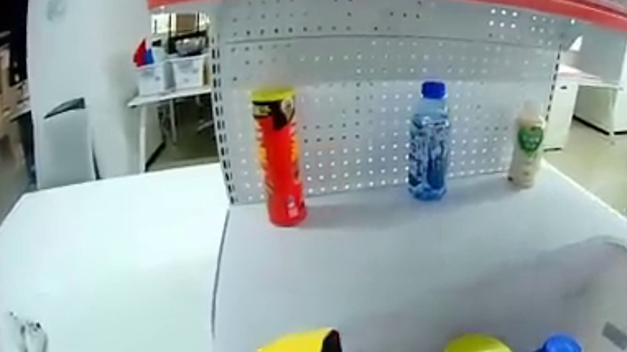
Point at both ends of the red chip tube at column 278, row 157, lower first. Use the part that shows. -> column 289, row 226 and column 273, row 88
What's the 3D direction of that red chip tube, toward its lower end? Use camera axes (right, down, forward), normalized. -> (0.09, 0.90, 0.43)
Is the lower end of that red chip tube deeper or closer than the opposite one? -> deeper
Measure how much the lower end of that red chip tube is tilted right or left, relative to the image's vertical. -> right by 7°
